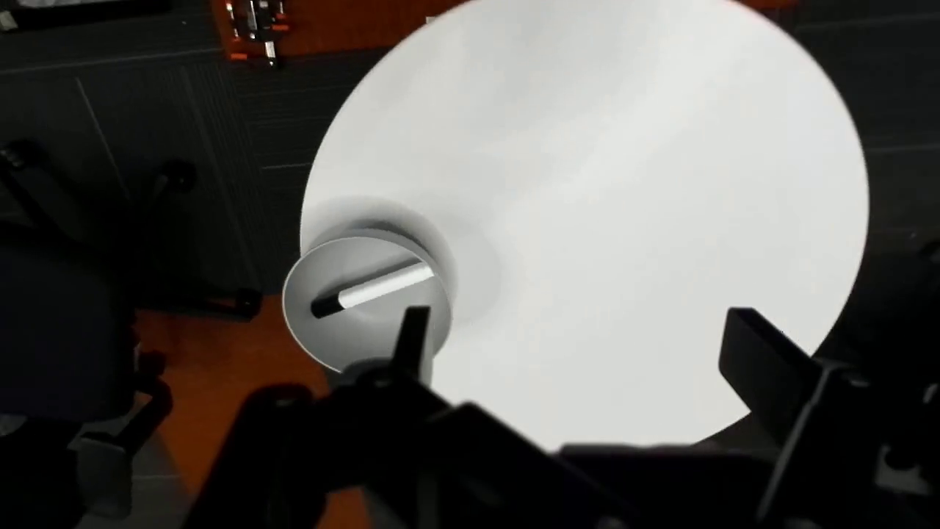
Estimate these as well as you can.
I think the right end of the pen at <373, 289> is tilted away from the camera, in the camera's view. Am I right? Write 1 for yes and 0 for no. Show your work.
Ends: right <431, 267>; left <311, 312>
Axis, left to right (right, down, forward): (0.92, -0.34, -0.20)
Result: 0
